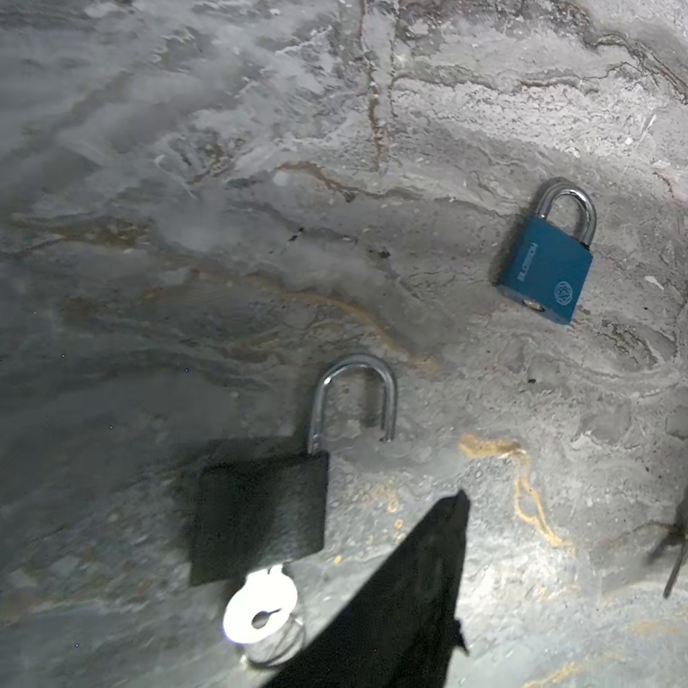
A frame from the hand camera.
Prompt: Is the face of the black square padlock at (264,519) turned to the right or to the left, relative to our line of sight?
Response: right

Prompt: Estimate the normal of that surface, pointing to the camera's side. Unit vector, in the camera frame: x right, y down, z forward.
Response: x=0.25, y=0.00, z=-0.97

